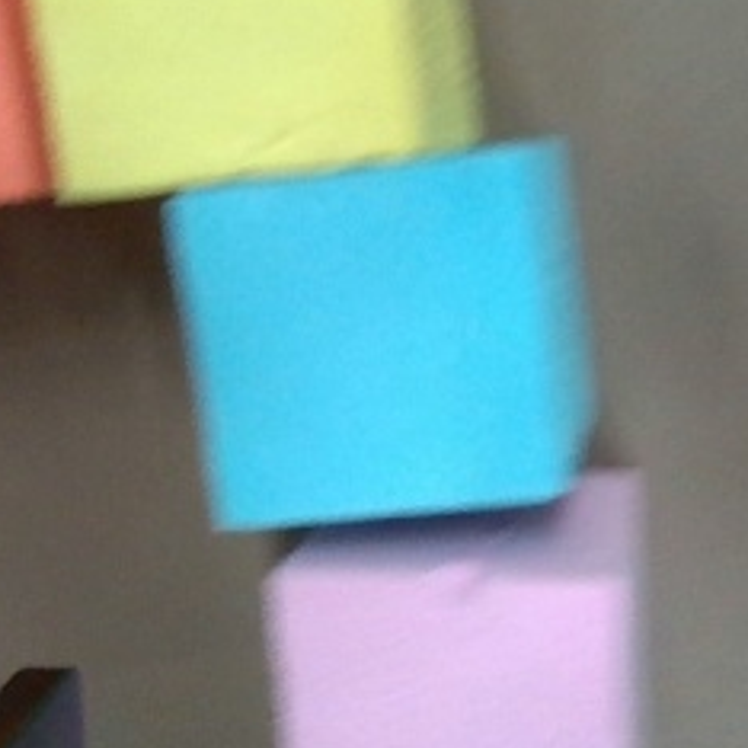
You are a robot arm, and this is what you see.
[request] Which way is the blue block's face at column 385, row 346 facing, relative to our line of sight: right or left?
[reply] Left
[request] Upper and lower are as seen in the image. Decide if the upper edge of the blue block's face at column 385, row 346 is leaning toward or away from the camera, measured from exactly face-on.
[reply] Toward the camera
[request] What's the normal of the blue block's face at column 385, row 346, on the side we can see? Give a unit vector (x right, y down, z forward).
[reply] x=-0.23, y=0.19, z=-0.95
